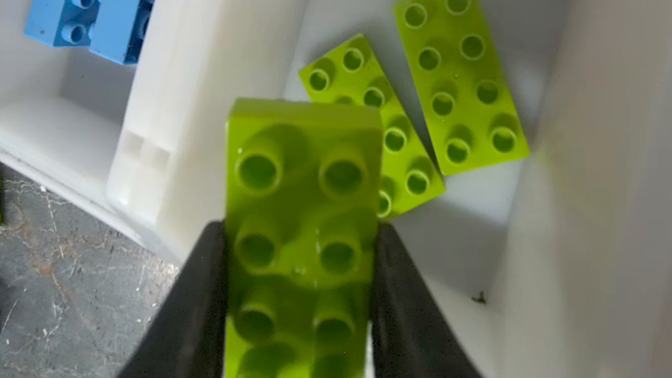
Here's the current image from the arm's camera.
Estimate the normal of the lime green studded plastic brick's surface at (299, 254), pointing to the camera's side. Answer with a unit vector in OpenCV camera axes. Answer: (0.04, 0.47, -0.88)
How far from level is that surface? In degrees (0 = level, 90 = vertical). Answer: 20°
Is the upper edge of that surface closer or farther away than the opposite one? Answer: closer
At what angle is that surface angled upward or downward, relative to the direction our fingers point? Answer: up by 22°
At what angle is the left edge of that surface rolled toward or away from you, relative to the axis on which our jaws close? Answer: away by 2°
